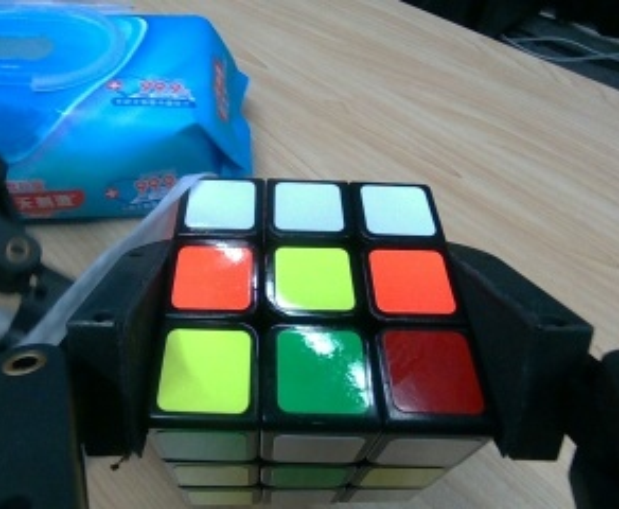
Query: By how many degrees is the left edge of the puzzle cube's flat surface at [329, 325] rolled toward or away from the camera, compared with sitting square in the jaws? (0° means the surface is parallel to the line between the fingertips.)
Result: 1 degree toward
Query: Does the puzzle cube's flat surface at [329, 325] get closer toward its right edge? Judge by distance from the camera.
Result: no
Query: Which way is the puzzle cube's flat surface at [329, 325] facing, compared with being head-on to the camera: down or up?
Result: up
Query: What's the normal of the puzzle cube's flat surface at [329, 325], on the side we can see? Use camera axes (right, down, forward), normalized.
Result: [0.11, -0.60, -0.79]
